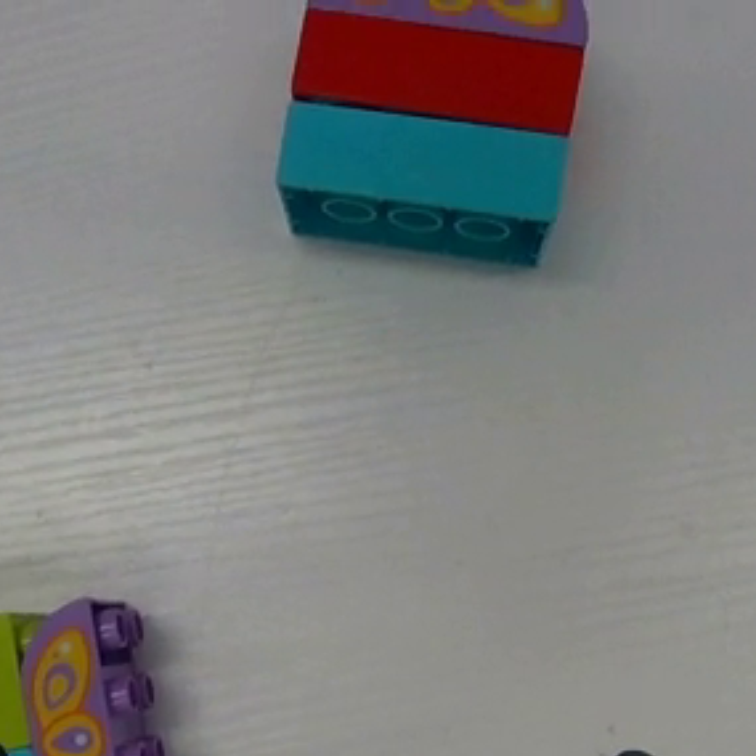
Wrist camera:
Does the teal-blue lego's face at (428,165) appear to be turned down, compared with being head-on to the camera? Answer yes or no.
No
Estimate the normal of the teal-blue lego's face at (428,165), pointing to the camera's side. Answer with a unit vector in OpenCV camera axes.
[-0.03, -0.20, -0.98]
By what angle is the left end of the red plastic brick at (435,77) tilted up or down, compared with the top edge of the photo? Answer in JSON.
{"direction": "up", "degrees": 5}
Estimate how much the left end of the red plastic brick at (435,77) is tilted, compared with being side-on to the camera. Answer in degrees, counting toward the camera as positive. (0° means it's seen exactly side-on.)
-1
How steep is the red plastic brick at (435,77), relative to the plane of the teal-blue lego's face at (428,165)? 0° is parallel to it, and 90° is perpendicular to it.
0°
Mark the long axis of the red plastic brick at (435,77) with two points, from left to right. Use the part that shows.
(294,64) and (578,90)
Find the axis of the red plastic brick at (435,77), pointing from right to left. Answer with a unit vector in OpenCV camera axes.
[-0.99, -0.11, 0.05]
